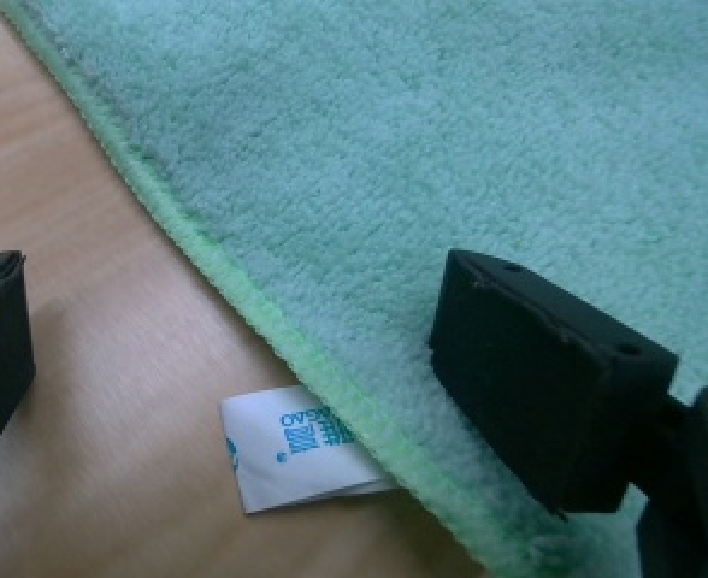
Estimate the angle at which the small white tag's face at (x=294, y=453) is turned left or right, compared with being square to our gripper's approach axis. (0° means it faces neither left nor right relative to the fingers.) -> 3 deg left
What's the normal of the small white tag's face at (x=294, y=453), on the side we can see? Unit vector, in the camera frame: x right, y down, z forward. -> x=0.22, y=-0.37, z=-0.90
